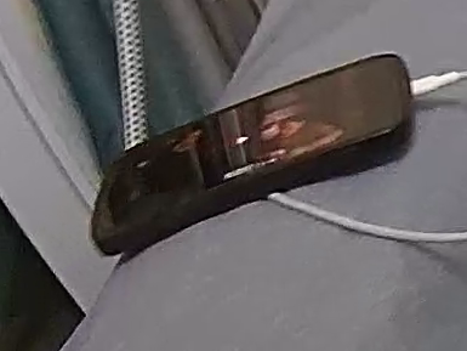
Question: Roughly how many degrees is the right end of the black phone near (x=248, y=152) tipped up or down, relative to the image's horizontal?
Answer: Up by 21°

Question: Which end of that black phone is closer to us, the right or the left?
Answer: Right

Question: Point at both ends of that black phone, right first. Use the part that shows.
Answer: (x=415, y=94) and (x=87, y=221)

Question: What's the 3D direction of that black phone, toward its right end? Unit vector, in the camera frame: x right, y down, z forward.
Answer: (0.92, -0.30, -0.25)

